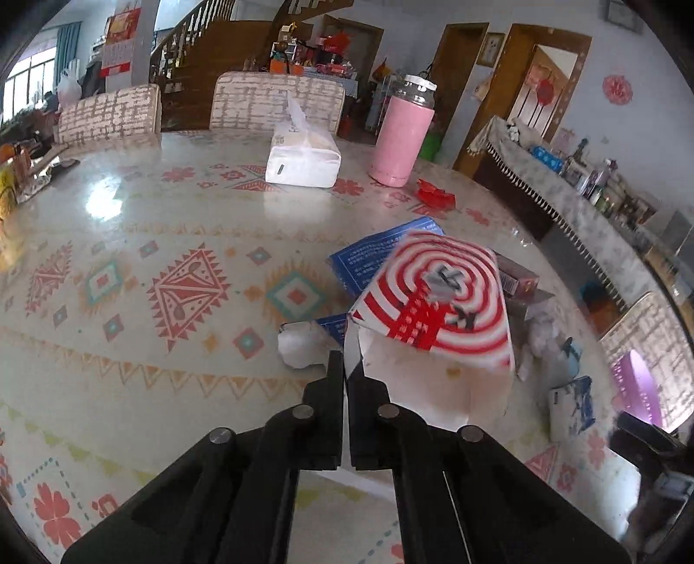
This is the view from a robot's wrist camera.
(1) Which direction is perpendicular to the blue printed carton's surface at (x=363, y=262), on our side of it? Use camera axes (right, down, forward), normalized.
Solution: x=-0.04, y=-0.52, z=-0.86
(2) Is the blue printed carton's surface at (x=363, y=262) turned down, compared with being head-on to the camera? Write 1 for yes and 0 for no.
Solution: 0
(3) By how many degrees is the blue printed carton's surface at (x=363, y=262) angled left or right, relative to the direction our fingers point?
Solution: Left by 5°.
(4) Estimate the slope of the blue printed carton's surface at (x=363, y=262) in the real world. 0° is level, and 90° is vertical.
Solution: 21°.
